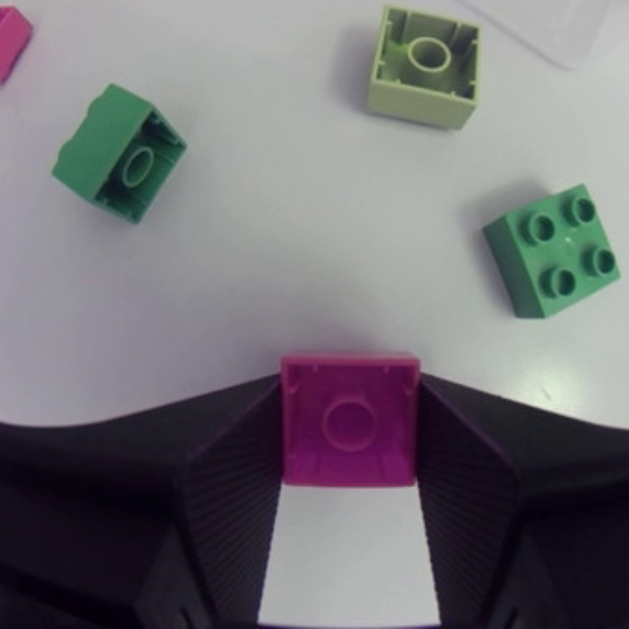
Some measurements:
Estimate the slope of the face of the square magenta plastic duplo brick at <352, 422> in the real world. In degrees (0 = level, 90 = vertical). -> 5 degrees.
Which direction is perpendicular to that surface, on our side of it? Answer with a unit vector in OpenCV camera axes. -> (-0.13, 0.05, -0.99)
